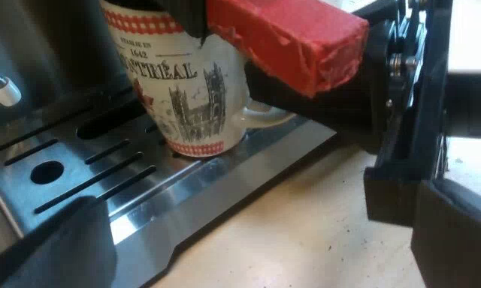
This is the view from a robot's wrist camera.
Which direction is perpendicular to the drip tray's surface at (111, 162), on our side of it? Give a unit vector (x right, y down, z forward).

x=-0.01, y=-0.72, z=-0.70

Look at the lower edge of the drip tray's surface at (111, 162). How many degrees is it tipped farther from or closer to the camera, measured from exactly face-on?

45° closer to the camera

